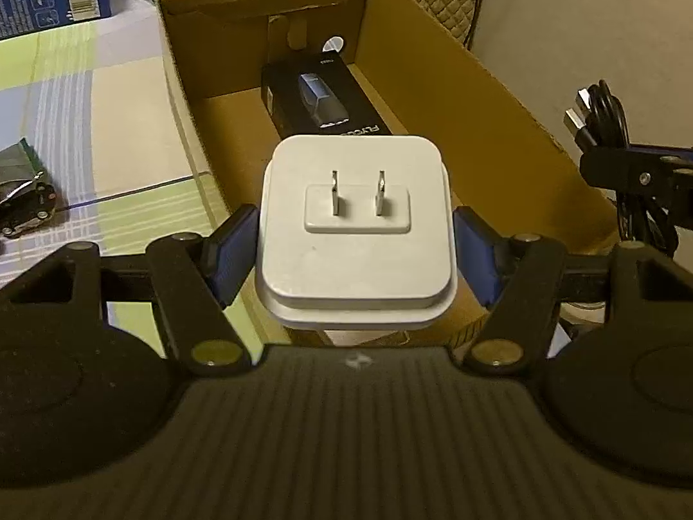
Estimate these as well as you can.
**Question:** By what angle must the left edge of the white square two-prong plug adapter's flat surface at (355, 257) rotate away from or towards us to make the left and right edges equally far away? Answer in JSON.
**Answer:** {"turn": "away", "degrees": 1}

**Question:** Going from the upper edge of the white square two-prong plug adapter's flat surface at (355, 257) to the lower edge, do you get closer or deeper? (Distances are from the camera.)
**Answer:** closer

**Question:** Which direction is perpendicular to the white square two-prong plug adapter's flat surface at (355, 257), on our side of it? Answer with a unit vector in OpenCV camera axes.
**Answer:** (0.00, -0.40, -0.91)

